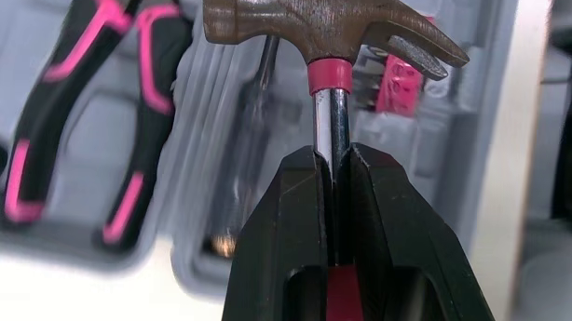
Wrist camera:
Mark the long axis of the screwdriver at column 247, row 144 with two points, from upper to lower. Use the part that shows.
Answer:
column 270, row 35 and column 222, row 257
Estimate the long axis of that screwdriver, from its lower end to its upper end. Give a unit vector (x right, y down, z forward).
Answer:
x=0.20, y=-0.98, z=0.02
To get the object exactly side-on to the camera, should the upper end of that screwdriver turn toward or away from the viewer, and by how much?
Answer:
turn it 3° toward the viewer
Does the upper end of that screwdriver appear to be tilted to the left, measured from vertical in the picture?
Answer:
nope
